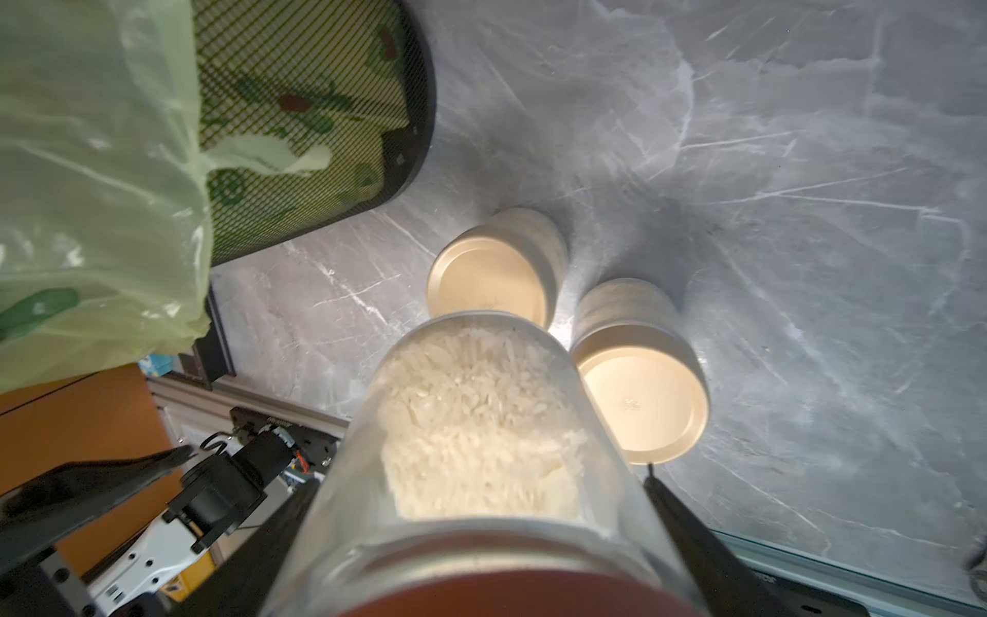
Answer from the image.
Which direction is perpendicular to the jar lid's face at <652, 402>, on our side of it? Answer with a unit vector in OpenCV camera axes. (-0.29, 0.38, -0.88)
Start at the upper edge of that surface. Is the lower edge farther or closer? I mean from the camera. farther
